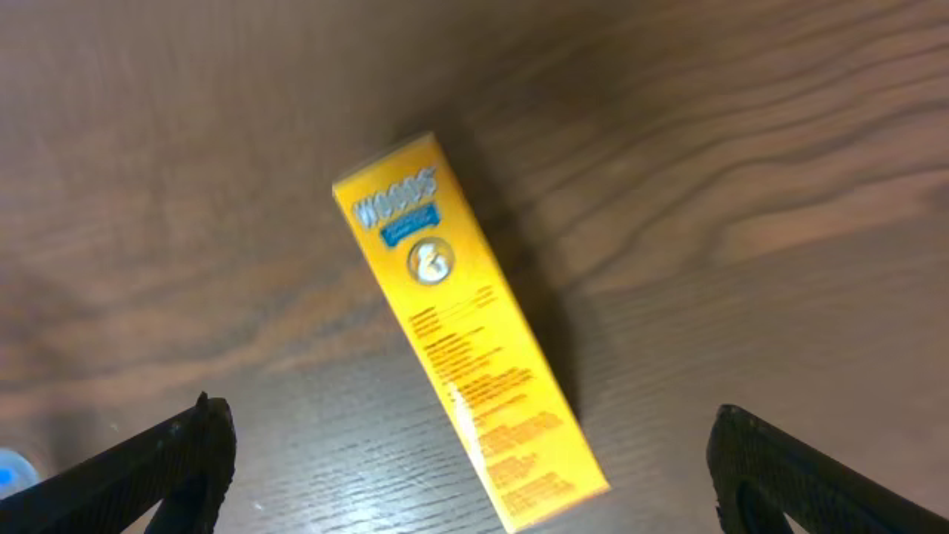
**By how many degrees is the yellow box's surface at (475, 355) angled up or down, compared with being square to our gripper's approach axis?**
up by 24 degrees

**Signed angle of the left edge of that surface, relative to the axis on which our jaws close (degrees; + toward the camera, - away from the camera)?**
-2

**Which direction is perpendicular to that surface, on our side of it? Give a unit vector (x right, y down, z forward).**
x=-0.03, y=0.02, z=-1.00

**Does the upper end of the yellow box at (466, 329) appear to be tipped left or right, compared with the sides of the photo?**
left

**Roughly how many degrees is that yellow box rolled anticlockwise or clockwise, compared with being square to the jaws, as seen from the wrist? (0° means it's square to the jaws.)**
anticlockwise by 29 degrees

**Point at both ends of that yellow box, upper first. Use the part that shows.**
(380, 158) and (560, 516)

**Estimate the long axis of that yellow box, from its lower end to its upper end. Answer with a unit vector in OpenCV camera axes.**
x=-0.45, y=-0.89, z=0.00

